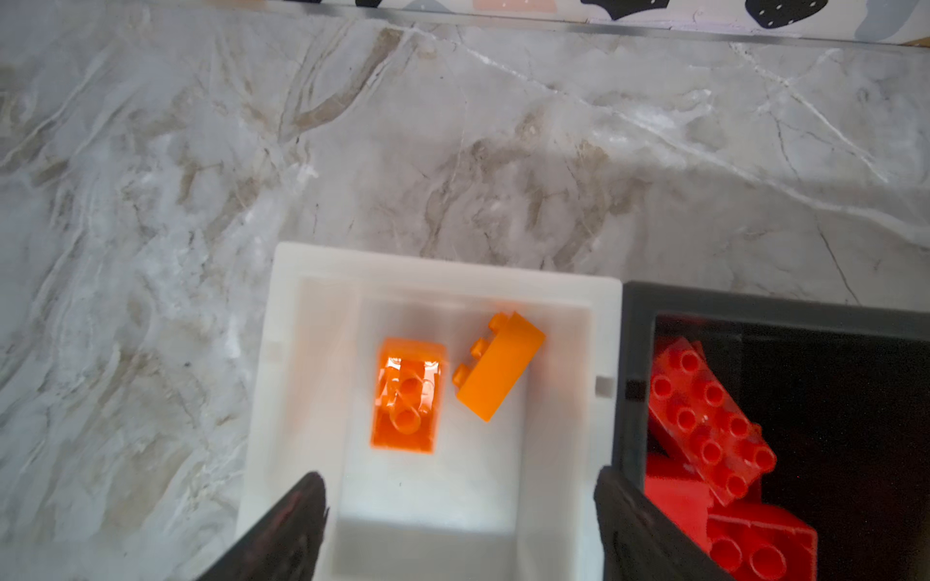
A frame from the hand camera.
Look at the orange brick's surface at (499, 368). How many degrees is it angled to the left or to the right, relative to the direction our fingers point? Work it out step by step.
Normal (right, down, forward): x=0.07, y=-0.05, z=-1.00
Fingers: x=-0.03, y=-0.41, z=0.91
Result: Right by 3°.
